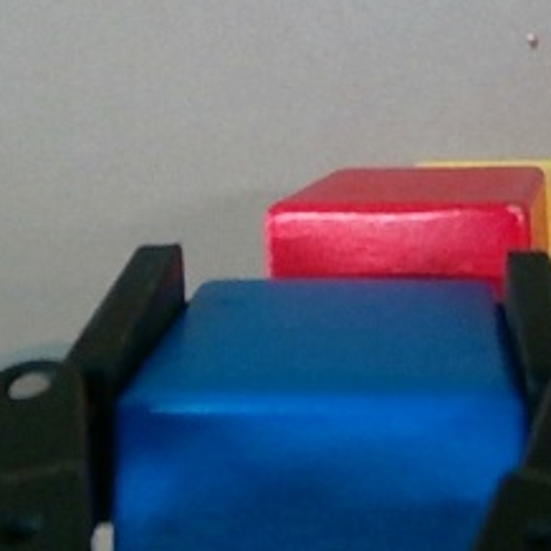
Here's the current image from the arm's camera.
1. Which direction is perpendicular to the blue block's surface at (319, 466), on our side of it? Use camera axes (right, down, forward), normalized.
[-0.17, 0.27, -0.95]
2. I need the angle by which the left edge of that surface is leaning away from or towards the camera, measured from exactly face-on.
away by 8 degrees
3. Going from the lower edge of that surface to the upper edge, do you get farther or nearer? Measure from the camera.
nearer
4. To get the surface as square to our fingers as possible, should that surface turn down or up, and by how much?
turn it down by 9 degrees
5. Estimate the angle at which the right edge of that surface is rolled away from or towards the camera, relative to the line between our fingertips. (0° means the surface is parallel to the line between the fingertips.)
towards by 3 degrees
